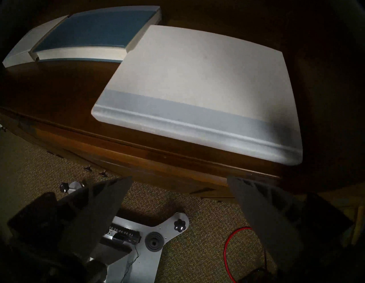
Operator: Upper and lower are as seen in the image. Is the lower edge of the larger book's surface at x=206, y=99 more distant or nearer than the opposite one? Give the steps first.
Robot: Normal (right, down, forward): x=0.03, y=-0.36, z=-0.93
Result: Nearer
